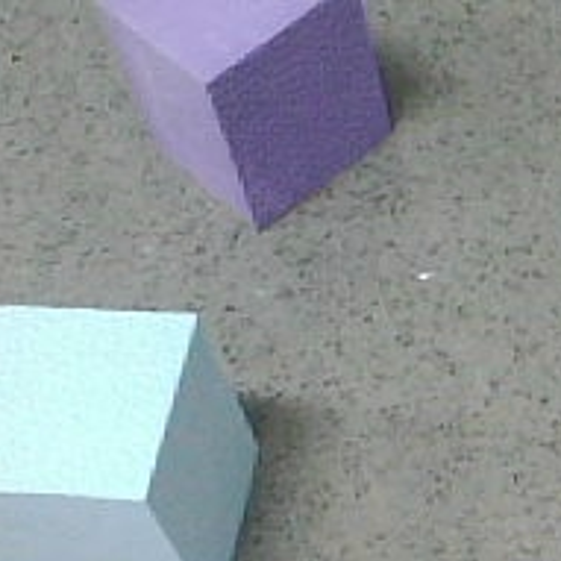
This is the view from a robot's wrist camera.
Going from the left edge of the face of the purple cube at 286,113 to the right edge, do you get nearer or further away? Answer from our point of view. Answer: Further away.
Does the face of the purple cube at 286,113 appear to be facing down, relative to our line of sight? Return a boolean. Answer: True
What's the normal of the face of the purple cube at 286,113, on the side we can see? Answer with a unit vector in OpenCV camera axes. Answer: [0.61, 0.46, -0.64]
